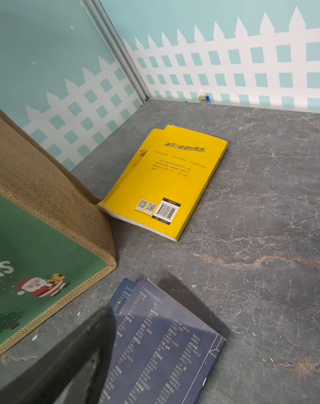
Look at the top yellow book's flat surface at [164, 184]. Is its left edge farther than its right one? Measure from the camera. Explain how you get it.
Normal (right, down, forward): x=-0.28, y=-0.54, z=-0.79
Result: Yes.
